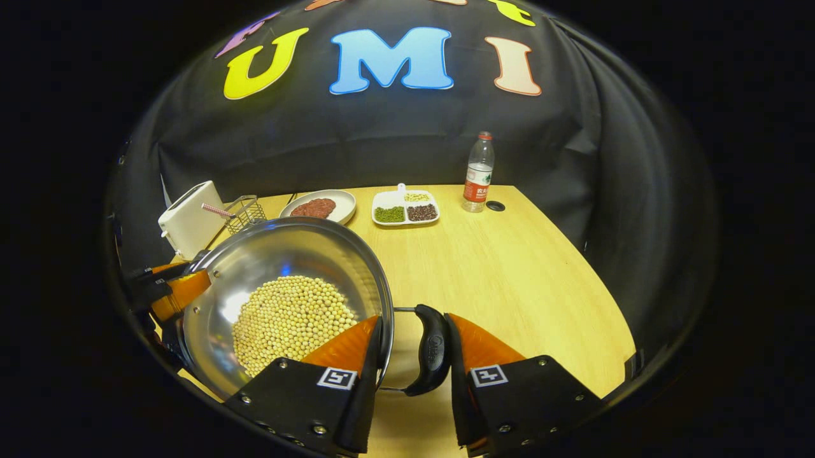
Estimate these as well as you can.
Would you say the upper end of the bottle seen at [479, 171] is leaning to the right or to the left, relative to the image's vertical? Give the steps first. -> Ends: upper [485, 131]; lower [471, 212]
Result: To the right.
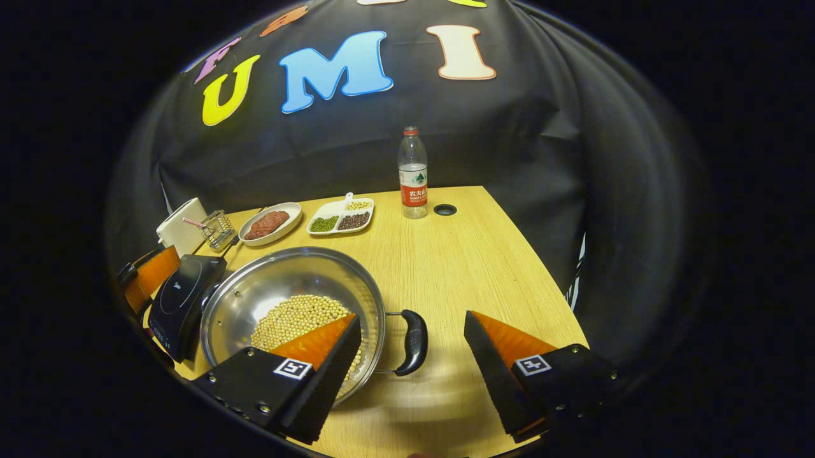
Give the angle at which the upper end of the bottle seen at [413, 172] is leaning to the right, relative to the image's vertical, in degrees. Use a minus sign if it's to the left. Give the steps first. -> Ends: upper [409, 126]; lower [416, 218]
Result: -4
